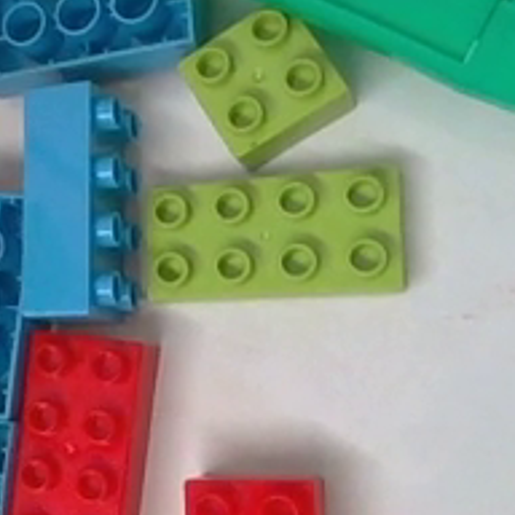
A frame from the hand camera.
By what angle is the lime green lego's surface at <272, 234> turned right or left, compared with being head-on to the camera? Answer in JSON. {"direction": "left", "degrees": 9}
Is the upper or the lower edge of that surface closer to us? the lower edge
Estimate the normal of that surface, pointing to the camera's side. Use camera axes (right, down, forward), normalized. [-0.16, -0.15, -0.98]
